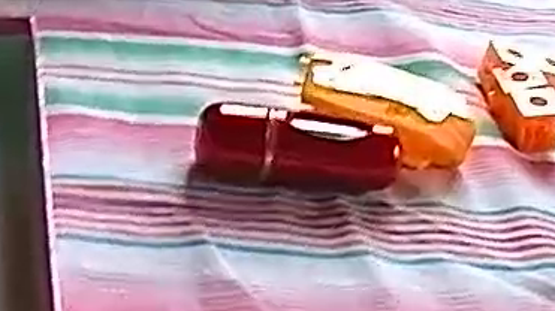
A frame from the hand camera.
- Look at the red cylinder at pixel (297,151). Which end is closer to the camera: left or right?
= the left end
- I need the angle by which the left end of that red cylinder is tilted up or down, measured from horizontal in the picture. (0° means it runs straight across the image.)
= 8° up
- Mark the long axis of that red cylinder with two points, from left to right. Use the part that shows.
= (196,137) and (399,166)
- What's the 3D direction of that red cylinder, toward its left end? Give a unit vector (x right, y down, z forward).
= x=-0.96, y=-0.14, z=-0.22
